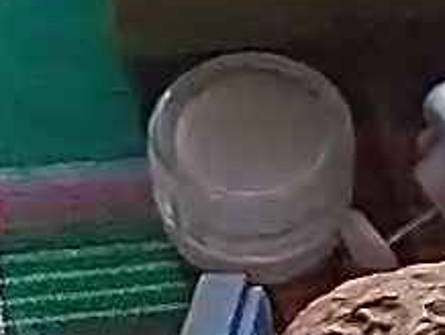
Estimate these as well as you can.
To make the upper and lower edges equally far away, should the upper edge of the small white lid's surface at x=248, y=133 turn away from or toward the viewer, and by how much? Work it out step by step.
Normal (right, down, forward): x=-0.04, y=-0.57, z=-0.82
Result: turn it 36 degrees toward the viewer
